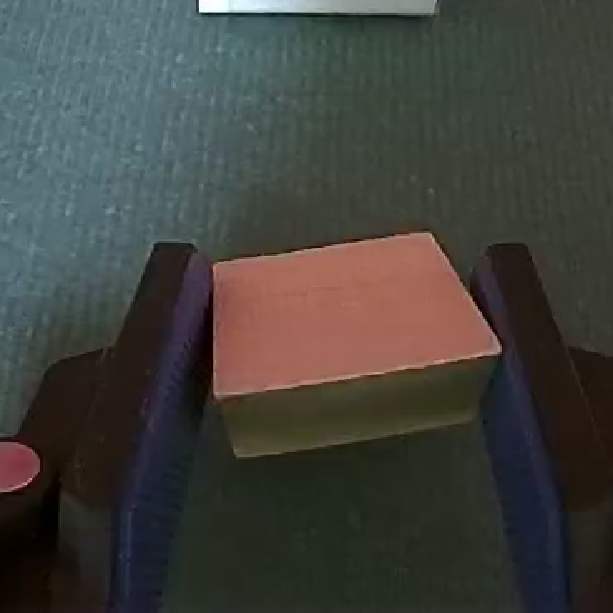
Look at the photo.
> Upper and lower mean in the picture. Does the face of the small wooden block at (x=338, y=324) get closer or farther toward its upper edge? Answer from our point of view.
farther
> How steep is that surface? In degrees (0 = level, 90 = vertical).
31 degrees
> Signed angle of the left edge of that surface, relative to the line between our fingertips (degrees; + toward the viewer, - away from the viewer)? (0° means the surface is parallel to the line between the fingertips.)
-6
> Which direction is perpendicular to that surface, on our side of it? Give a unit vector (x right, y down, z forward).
(-0.11, -0.81, -0.58)
